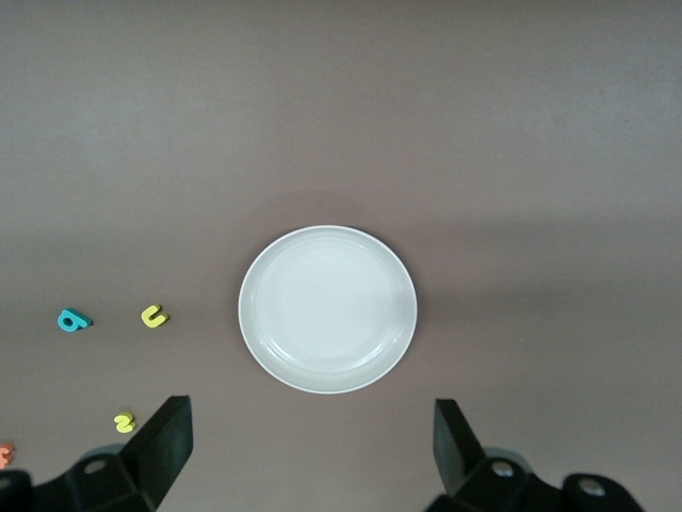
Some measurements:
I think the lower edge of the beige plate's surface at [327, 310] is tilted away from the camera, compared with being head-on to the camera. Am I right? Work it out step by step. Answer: Normal (right, down, forward): [-0.01, 0.21, -0.98]
Result: Yep
